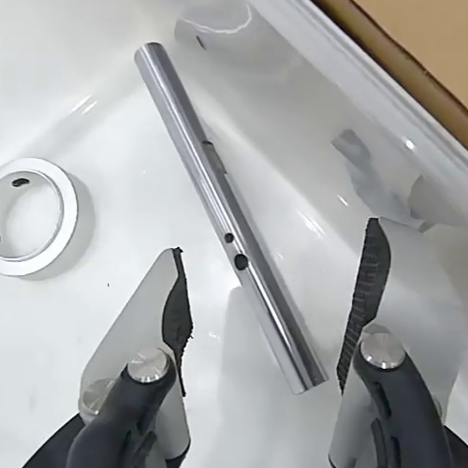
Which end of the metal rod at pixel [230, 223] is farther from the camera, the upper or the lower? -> Upper
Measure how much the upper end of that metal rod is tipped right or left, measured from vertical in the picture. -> 25 deg left
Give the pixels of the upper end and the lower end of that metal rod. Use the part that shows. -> [145, 45] and [309, 389]
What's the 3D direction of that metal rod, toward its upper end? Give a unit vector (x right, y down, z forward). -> x=-0.41, y=-0.87, z=0.28
